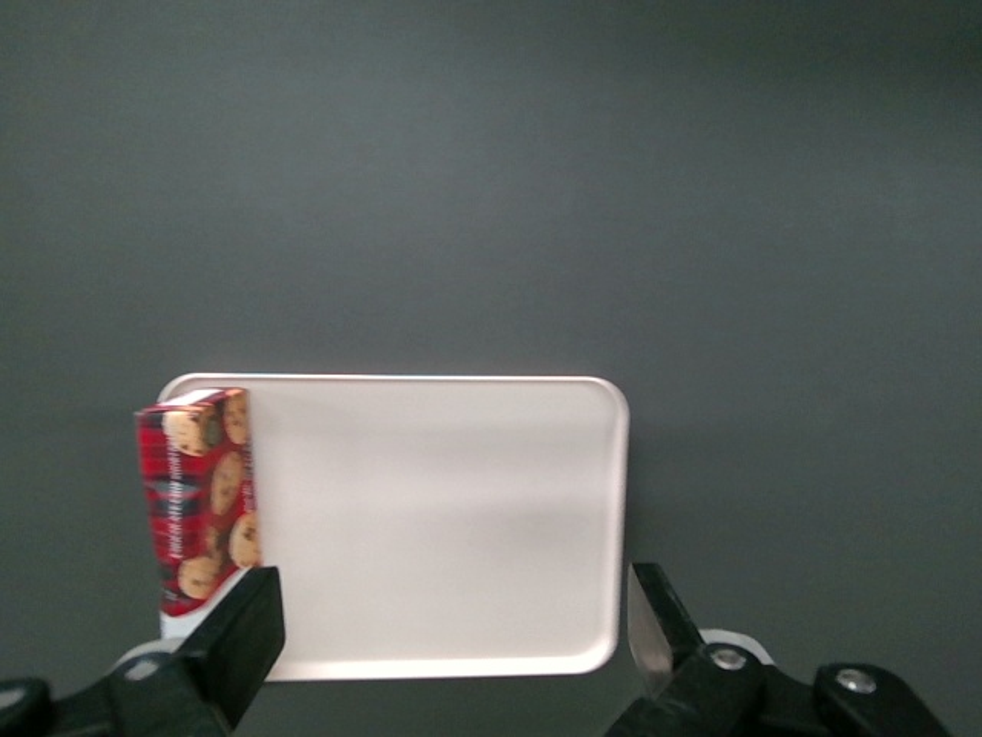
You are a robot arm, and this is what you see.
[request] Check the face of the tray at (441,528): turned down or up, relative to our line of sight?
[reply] Down
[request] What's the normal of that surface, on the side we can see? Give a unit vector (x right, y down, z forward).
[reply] [0.06, 0.12, -0.99]
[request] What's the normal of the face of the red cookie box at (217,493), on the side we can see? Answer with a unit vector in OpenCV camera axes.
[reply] [1.00, 0.01, -0.05]
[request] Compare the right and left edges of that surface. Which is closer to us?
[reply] Left
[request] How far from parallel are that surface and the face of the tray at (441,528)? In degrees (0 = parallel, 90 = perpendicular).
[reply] 83 degrees
